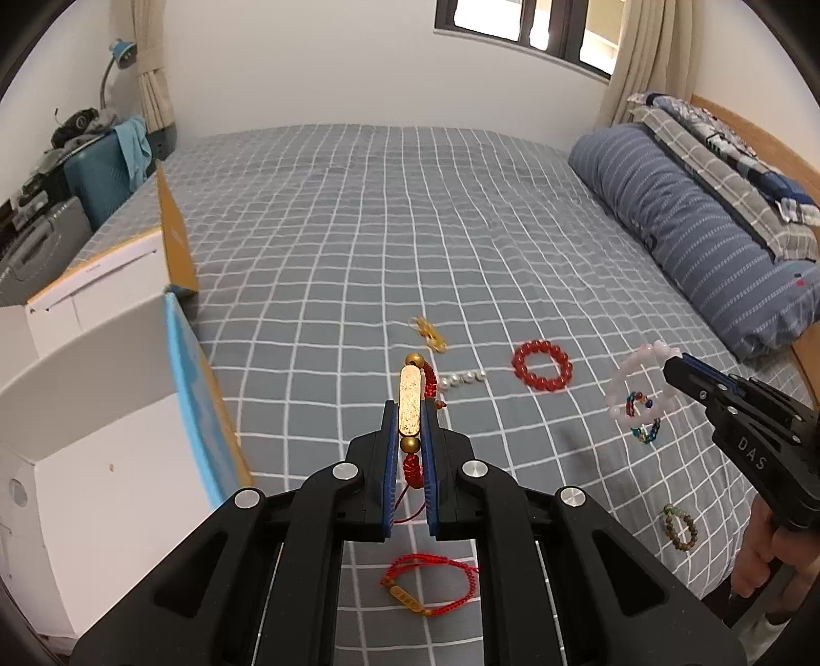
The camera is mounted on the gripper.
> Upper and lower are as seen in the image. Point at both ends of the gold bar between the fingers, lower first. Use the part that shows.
<409, 436> and <411, 365>
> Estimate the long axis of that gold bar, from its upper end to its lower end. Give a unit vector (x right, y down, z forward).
x=-0.02, y=0.70, z=-0.71
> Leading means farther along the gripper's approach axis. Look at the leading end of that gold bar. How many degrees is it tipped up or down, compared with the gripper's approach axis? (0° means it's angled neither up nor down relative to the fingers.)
up by 30 deg
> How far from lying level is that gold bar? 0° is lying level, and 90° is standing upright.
2 deg
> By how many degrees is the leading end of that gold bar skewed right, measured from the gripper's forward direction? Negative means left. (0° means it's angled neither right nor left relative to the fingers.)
2
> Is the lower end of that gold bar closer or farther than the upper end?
closer
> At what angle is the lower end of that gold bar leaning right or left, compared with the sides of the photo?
left by 1 deg
